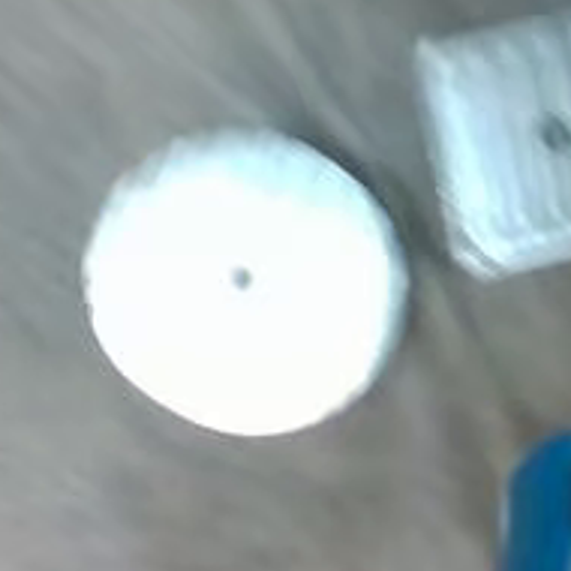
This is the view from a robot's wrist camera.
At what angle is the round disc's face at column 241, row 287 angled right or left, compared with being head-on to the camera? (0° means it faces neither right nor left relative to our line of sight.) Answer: 7° left
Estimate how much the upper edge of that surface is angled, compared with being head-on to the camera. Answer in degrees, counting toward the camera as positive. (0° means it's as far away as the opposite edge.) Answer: -4
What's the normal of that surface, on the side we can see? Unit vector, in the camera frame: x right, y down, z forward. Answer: [-0.09, -0.06, -0.99]
